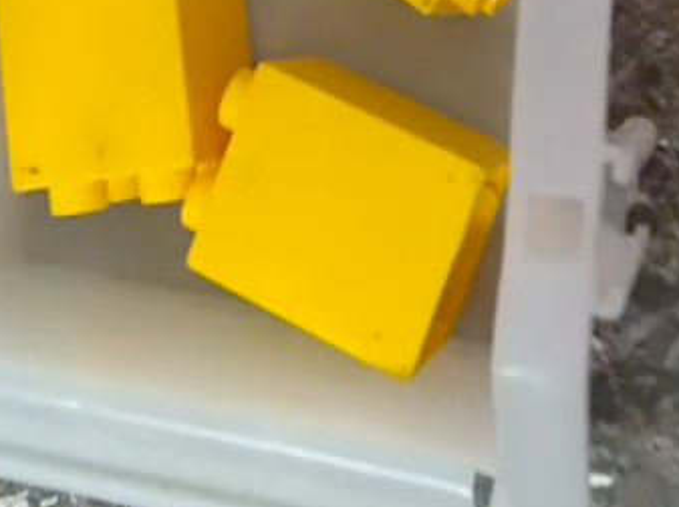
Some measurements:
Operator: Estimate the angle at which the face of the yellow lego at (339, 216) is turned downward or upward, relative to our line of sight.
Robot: downward by 7 degrees
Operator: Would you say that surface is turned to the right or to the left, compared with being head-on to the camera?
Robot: to the left
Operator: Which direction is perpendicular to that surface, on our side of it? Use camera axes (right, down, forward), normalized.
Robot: [-0.29, 0.15, -0.95]
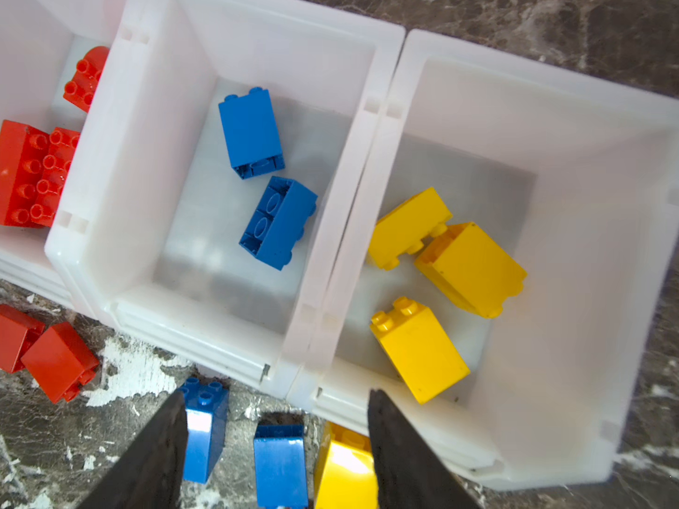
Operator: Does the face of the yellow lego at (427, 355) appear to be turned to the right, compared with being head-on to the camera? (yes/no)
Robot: yes
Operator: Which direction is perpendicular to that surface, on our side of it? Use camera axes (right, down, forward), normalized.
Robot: [0.09, 0.01, -1.00]
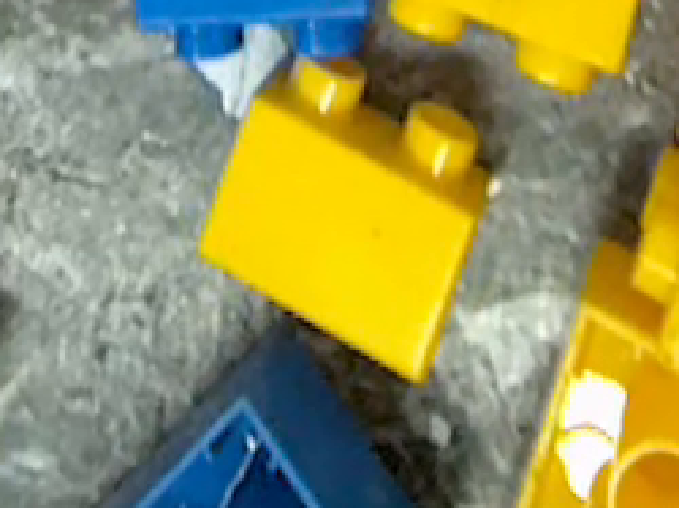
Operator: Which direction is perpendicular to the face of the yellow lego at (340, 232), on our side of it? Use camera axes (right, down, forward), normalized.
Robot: [-0.23, 0.32, -0.92]
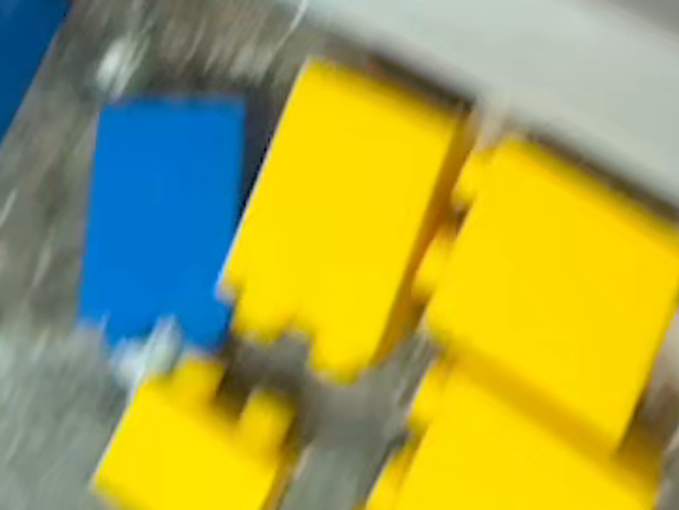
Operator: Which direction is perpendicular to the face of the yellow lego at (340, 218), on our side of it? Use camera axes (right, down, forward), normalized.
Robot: [-0.28, 0.07, -0.96]
